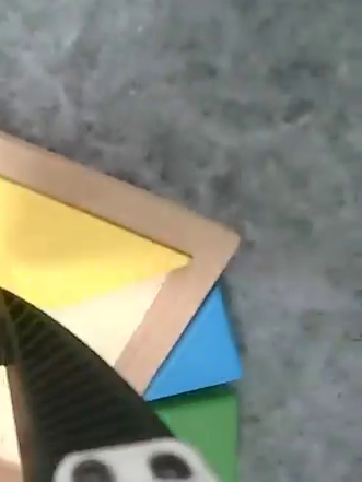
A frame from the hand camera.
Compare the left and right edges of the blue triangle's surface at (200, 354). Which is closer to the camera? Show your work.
Normal (right, down, forward): (0.23, 0.40, -0.89)
Result: The left edge.
